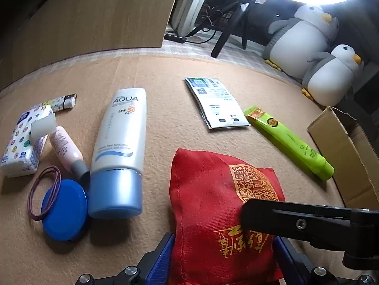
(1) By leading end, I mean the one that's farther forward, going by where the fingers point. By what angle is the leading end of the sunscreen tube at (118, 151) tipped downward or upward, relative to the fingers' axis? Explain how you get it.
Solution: Ends: upper (132, 86); lower (115, 218)
Axis, lower to upper (right, down, forward): x=-0.12, y=-0.77, z=0.63
Fingers: x=0.19, y=0.00, z=0.98
Result: Up by 53°.
